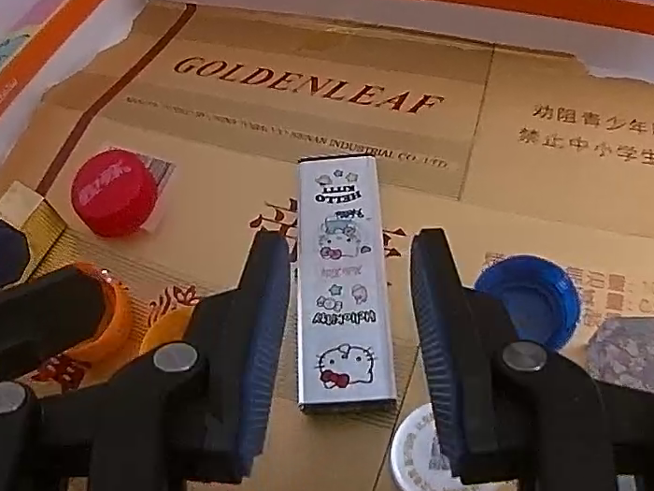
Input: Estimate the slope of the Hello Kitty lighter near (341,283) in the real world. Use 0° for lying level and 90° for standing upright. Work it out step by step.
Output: Ends: upper (338,156); lower (344,409)
Axis, lower to upper (right, down, forward): [-0.01, -0.89, 0.45]
Up: [-0.10, -0.53, -0.84]
Result: 5°
